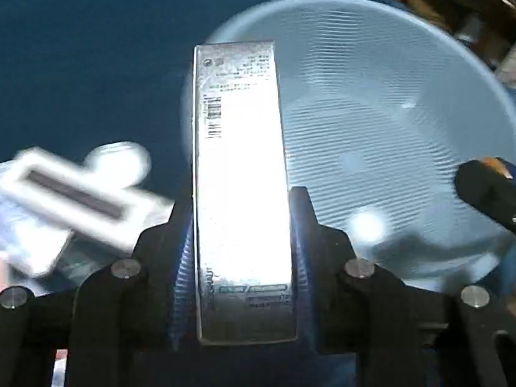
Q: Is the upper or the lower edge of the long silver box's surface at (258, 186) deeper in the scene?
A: The upper edge
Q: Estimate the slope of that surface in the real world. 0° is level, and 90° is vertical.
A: 12°
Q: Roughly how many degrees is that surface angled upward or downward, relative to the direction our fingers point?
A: Upward by 45°
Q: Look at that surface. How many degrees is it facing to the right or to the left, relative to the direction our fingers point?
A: To the left by 1°
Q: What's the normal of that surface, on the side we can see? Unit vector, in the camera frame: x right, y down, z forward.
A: x=0.02, y=-0.27, z=-0.96
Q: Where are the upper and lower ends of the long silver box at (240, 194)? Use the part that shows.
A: (233, 43) and (249, 345)
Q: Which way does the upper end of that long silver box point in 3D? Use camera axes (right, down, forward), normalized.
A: x=-0.06, y=-0.96, z=0.27
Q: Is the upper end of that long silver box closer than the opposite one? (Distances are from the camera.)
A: No
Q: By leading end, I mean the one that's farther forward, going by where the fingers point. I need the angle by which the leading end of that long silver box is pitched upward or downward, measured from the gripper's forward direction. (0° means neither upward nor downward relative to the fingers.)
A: Upward by 45°
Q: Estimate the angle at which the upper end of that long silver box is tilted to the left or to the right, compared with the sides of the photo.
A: To the left by 3°
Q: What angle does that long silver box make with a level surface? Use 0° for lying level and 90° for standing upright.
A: 10°
